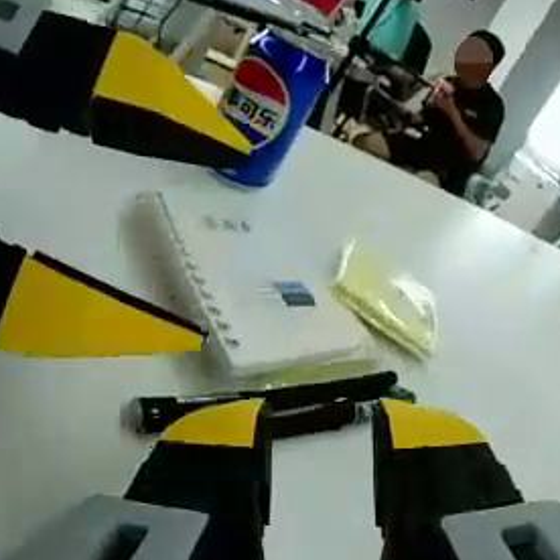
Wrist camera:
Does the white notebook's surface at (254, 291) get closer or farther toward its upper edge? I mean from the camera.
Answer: Farther.
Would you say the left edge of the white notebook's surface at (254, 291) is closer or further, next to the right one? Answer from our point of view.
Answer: Closer.
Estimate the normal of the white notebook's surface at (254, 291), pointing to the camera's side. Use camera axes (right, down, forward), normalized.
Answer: [0.46, -0.69, -0.56]
